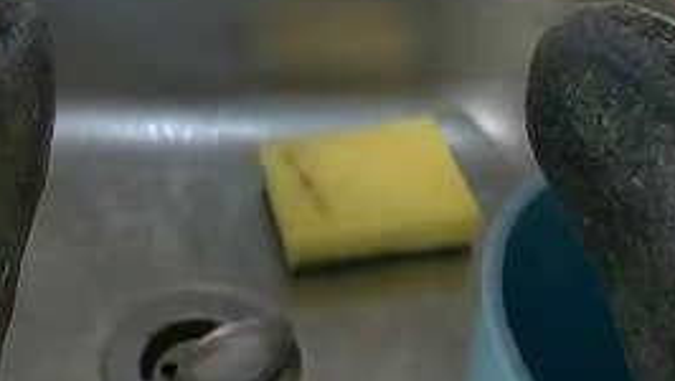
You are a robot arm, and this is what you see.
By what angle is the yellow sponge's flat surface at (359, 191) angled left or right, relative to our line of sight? Right by 6°.
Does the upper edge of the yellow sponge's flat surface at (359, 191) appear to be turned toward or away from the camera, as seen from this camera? Away.
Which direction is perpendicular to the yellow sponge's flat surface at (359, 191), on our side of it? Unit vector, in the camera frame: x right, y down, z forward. [0.07, -0.66, -0.75]
